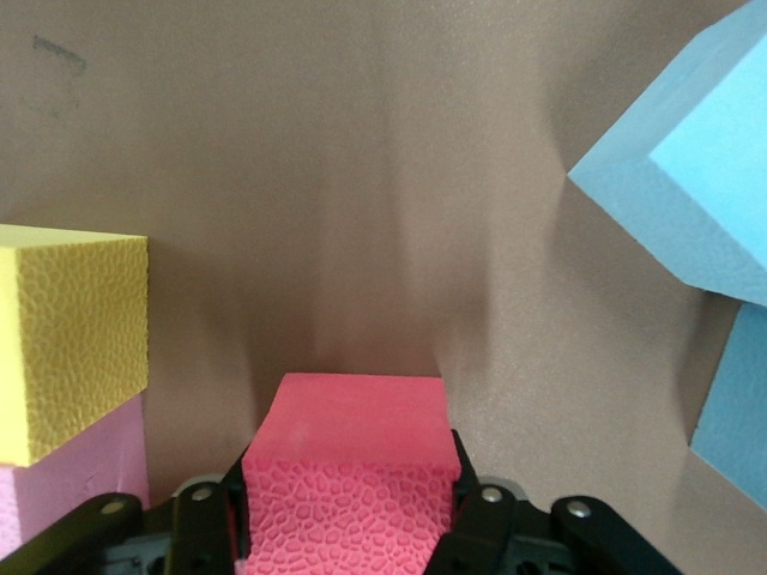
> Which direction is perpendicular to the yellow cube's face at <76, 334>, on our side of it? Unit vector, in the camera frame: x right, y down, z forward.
x=1.00, y=0.09, z=-0.04
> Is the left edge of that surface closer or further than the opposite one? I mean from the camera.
Closer
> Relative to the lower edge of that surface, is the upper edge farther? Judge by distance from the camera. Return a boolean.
False
